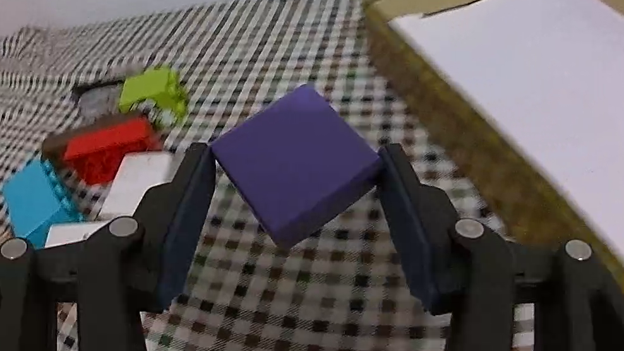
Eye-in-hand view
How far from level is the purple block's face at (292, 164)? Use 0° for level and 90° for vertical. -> 16 degrees.
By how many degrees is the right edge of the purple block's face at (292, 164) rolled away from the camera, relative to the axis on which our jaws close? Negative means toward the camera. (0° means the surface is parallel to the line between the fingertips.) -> -8
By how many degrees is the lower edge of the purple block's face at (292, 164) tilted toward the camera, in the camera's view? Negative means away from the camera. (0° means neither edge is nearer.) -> 23
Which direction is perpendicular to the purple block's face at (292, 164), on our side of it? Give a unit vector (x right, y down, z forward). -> x=-0.09, y=-0.35, z=-0.93
